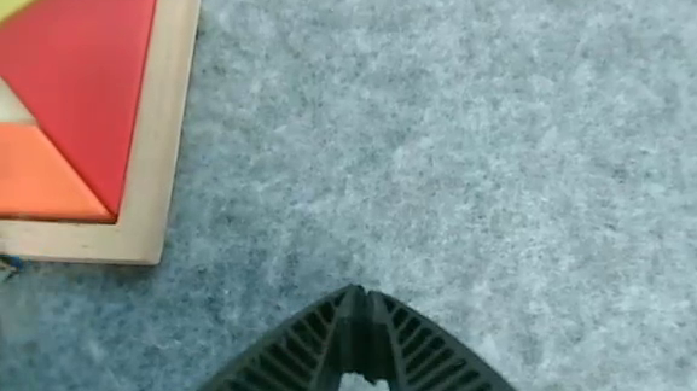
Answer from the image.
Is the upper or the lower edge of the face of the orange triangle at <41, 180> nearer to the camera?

Lower.

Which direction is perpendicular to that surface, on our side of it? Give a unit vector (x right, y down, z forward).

[-0.05, -0.27, -0.96]

